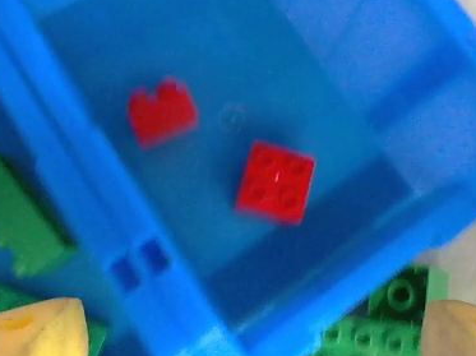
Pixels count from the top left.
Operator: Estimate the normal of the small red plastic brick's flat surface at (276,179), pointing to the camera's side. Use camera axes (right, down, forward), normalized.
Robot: x=0.13, y=-0.14, z=-0.98
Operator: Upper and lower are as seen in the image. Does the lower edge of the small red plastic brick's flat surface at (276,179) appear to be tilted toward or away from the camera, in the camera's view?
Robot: toward the camera
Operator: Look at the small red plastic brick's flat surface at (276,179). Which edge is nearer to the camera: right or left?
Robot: the left edge
